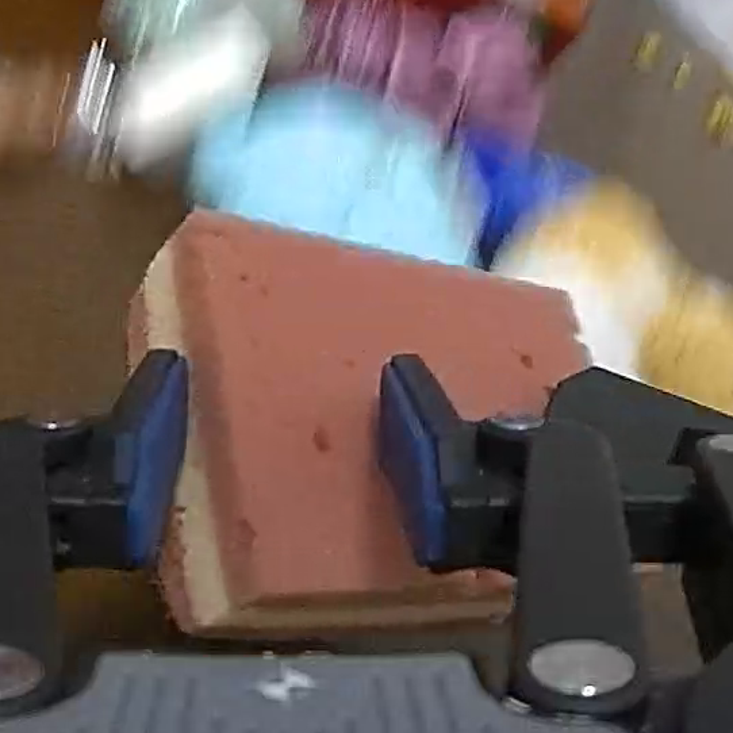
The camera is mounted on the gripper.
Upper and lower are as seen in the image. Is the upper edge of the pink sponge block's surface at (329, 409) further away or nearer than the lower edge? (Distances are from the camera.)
further away
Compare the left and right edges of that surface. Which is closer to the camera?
the left edge
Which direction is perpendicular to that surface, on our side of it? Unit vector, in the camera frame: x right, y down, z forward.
x=0.48, y=-0.53, z=-0.70
